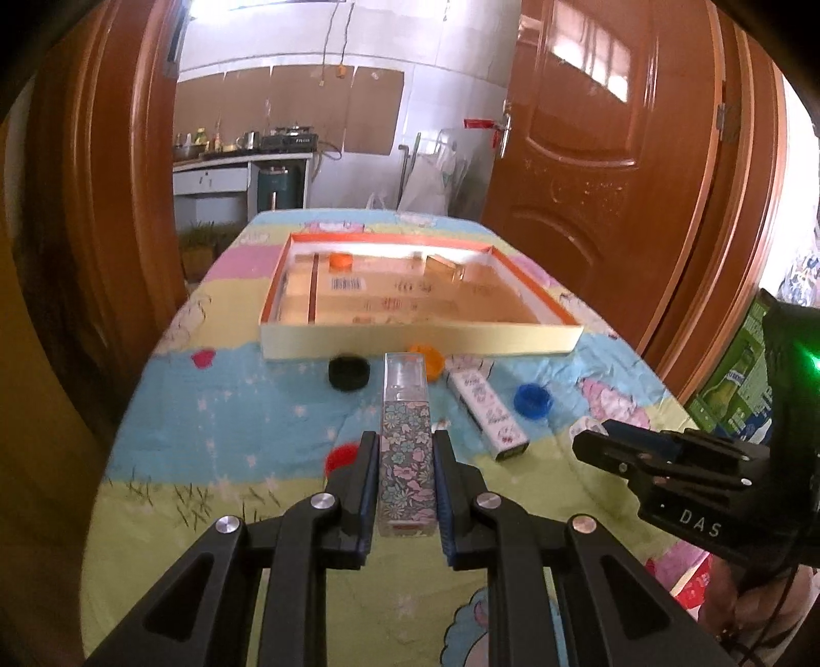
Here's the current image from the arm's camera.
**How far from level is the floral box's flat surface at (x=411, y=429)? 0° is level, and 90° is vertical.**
9°.

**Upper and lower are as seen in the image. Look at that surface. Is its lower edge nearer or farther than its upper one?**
Nearer.

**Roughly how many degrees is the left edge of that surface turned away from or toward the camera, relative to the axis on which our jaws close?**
0°.

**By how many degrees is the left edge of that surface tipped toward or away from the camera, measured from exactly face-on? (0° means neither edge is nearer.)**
Toward the camera by 2°.

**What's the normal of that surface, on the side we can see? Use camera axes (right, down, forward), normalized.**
[0.02, -0.78, -0.62]

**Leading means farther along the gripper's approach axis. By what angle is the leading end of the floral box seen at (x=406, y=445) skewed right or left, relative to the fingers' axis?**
Left by 1°.

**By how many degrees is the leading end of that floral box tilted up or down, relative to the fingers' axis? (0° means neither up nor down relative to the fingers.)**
Up by 29°.

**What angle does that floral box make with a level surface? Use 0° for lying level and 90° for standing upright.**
5°.

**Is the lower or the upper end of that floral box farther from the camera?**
The upper end.

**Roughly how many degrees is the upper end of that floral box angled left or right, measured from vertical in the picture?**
Left by 2°.

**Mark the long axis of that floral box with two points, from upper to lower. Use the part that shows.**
(x=404, y=353) and (x=409, y=536)

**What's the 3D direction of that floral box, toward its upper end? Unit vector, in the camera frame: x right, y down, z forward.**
[-0.03, -0.64, 0.77]

